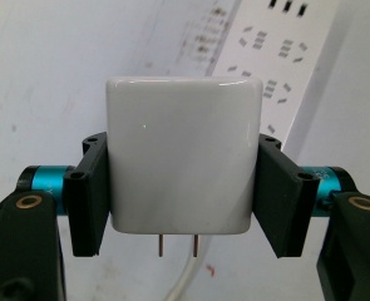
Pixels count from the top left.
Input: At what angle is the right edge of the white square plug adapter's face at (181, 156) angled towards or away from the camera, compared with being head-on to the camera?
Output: away by 4°
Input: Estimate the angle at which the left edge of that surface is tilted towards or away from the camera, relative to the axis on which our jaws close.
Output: away by 2°
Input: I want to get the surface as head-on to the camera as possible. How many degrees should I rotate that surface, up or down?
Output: turn it up by 16°
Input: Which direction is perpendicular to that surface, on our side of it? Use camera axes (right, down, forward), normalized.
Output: (0.08, 0.25, -0.97)
